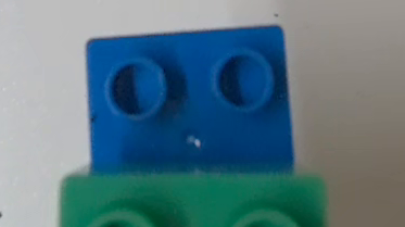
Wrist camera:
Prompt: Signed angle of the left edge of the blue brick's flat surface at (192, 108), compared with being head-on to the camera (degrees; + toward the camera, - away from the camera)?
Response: -1

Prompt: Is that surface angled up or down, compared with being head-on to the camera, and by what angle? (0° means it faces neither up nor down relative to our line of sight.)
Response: 4 deg down.

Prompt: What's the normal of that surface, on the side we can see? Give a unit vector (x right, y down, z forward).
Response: x=0.00, y=0.08, z=-1.00

